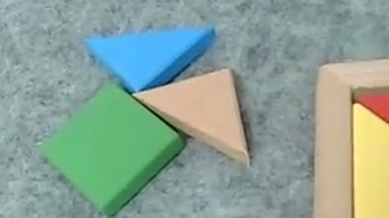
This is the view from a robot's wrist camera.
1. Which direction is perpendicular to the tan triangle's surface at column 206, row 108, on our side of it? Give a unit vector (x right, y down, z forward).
[-0.18, -0.52, -0.83]
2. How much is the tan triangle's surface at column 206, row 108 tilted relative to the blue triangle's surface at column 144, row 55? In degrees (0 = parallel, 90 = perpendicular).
2°.
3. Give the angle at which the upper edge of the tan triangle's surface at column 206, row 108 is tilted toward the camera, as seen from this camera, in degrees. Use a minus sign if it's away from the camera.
-32
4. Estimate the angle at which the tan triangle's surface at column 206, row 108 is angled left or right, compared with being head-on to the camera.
Left by 11°.
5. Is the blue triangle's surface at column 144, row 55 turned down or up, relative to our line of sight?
Up.
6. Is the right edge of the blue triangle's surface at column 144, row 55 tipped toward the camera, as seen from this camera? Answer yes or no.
Yes.
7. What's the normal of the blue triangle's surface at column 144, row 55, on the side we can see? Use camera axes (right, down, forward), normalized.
[-0.19, -0.55, -0.82]
